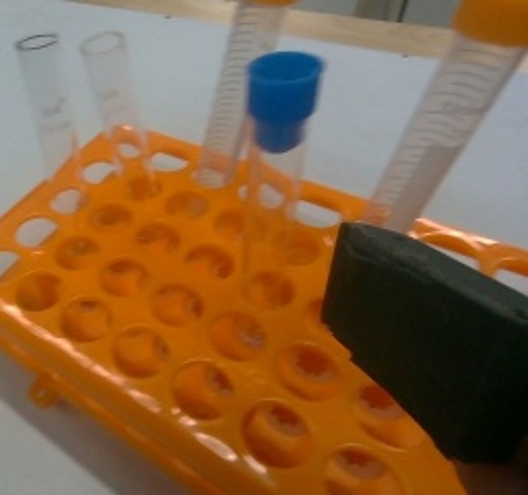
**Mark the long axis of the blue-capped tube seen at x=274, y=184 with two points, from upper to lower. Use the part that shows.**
x=285, y=51 and x=264, y=307

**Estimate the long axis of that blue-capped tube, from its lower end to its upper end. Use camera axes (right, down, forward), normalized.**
x=0.04, y=-0.58, z=-0.82

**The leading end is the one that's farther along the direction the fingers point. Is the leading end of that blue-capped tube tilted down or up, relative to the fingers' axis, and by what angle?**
down by 55°

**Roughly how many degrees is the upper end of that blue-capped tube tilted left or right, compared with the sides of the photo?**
right by 5°

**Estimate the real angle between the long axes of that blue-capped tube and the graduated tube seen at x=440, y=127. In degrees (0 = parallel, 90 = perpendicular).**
12°

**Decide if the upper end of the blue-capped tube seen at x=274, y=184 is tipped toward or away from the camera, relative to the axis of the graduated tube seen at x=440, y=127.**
toward the camera

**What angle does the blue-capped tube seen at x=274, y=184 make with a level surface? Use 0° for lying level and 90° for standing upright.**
81°

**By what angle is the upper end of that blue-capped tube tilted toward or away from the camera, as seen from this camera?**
toward the camera by 51°

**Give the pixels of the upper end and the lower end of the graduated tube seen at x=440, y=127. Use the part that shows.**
x=517, y=0 and x=383, y=228

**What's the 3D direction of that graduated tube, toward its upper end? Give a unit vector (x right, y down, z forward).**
x=0.19, y=-0.67, z=-0.71

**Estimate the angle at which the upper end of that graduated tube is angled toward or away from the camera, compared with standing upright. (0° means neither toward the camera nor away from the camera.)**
away from the camera by 2°

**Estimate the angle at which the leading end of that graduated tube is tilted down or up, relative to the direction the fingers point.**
down by 60°

